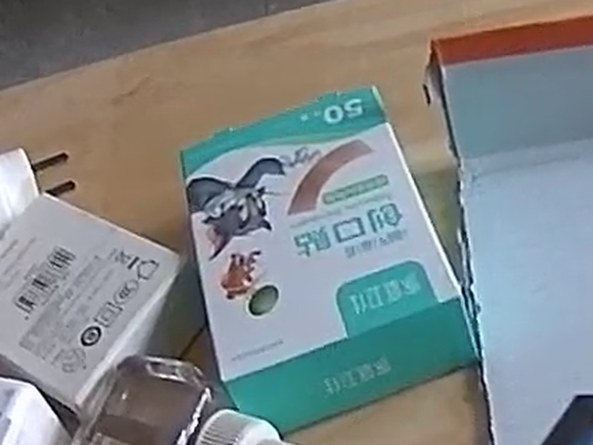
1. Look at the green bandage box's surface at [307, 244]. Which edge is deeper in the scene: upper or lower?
the upper edge
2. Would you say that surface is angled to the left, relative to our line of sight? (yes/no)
yes
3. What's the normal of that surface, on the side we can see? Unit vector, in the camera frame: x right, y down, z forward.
[-0.27, -0.69, -0.67]
